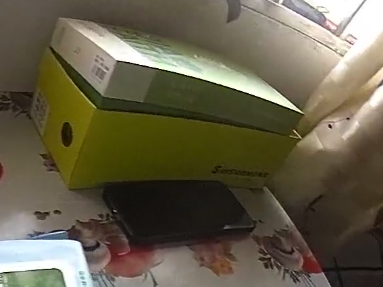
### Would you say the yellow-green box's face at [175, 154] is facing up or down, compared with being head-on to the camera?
down

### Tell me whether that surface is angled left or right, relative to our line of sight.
right

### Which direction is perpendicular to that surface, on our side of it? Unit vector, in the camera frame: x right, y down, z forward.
(0.45, 0.63, -0.63)

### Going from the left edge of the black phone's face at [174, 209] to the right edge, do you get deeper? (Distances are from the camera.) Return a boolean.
true

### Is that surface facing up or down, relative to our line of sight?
up

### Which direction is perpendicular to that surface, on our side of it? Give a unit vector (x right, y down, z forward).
(0.42, -0.77, -0.47)

